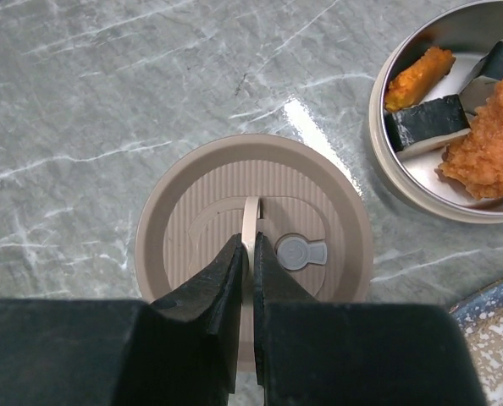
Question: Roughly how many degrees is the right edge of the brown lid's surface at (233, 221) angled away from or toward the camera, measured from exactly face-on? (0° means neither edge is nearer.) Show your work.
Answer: Normal (right, down, forward): (-0.09, -0.06, -0.99)
Result: toward by 8°

